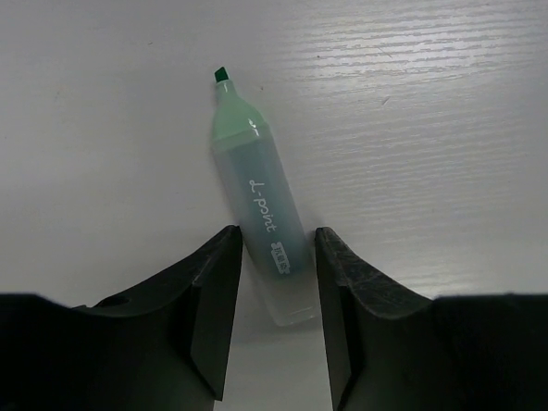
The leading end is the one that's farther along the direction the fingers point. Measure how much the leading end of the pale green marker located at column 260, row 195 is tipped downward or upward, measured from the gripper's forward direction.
up by 40°
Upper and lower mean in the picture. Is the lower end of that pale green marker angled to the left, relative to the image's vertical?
no
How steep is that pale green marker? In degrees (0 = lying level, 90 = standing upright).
3°
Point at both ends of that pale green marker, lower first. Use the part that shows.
column 301, row 320 and column 219, row 68
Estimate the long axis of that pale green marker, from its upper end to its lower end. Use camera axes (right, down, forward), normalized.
(0.31, 0.95, 0.02)
